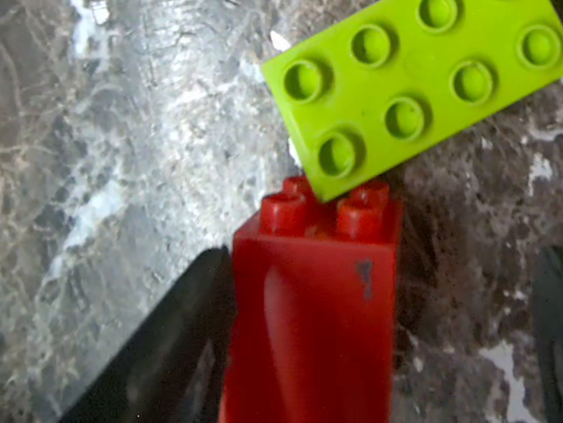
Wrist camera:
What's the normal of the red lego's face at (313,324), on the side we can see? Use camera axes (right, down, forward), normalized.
(-0.20, 0.34, -0.92)
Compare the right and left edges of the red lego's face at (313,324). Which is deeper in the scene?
left
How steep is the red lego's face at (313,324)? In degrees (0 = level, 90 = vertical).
6 degrees
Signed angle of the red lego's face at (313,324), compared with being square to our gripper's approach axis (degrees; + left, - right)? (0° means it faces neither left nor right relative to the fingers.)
2
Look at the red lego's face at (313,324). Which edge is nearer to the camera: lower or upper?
upper
